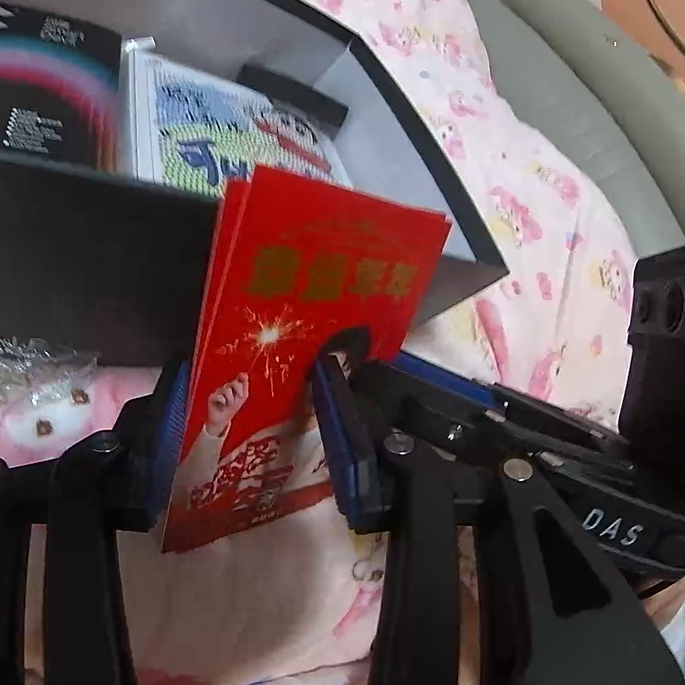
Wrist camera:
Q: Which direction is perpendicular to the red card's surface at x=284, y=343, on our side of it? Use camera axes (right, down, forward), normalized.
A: x=0.67, y=0.46, z=-0.57
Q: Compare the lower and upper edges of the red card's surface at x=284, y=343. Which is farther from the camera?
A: Lower
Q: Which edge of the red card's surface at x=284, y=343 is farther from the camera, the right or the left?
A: Right
